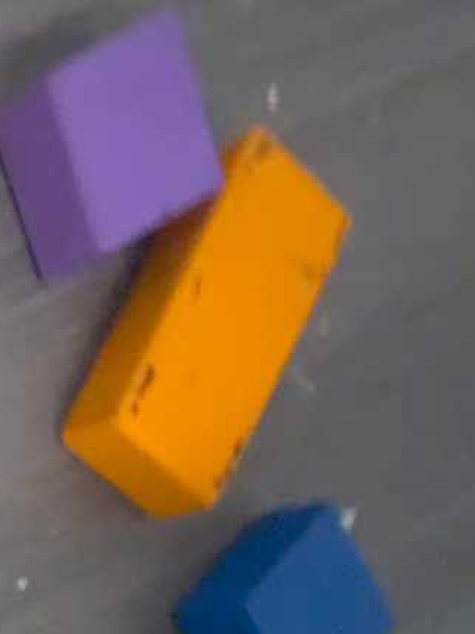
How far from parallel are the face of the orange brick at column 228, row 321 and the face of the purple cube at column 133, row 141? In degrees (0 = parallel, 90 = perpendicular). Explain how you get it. Normal (right, down, forward): (0.74, -0.23, -0.63)
Other normal: (0.75, -0.21, -0.62)
Result: 2°.
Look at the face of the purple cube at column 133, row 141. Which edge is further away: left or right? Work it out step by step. Normal (right, down, forward): (0.75, -0.21, -0.62)
Result: Right.
